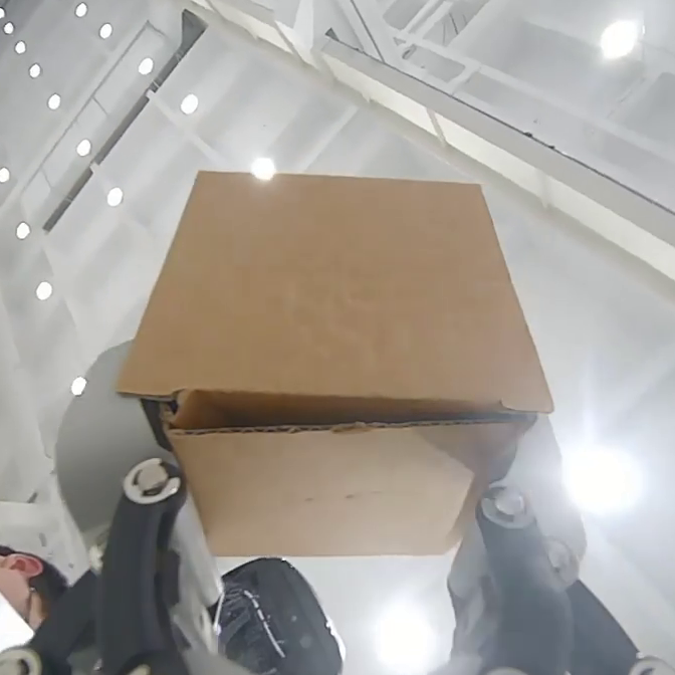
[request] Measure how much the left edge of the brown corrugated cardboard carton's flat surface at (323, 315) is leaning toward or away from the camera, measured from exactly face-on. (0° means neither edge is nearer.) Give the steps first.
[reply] Normal (right, down, forward): [0.05, -0.66, -0.75]
Result: Toward by 2 degrees
